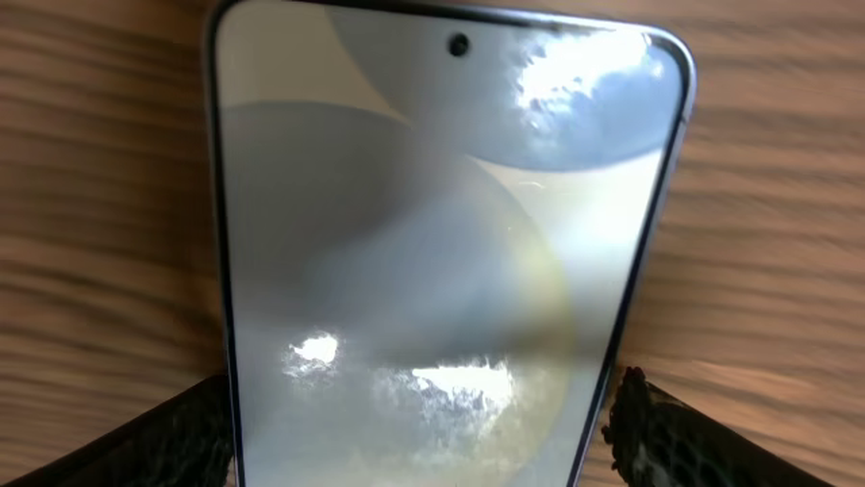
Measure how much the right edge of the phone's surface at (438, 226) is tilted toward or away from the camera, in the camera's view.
away by 4°
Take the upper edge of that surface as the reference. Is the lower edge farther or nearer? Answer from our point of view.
farther
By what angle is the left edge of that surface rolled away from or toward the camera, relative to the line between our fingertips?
toward by 3°
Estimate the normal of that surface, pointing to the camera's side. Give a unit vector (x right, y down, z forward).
x=0.05, y=0.35, z=-0.93
